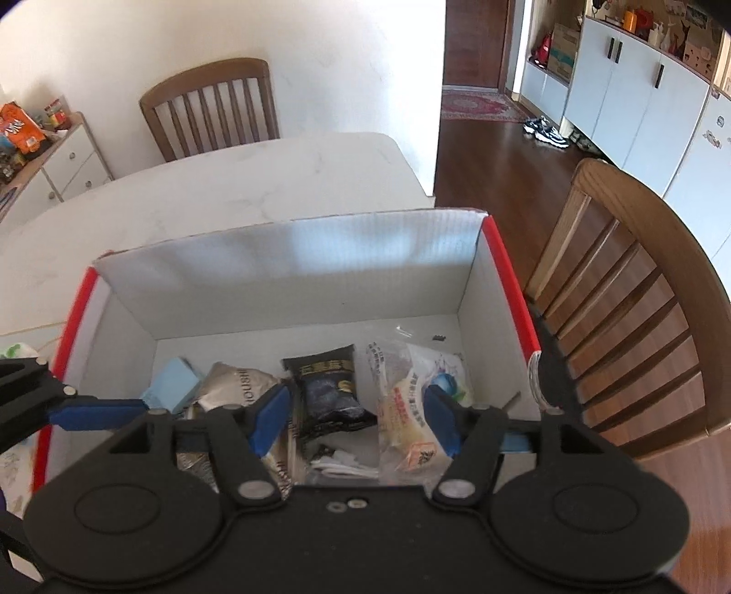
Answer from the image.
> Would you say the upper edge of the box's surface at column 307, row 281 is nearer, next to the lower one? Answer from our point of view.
yes
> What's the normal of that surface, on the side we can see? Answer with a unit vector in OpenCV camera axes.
x=0.09, y=0.79, z=-0.61
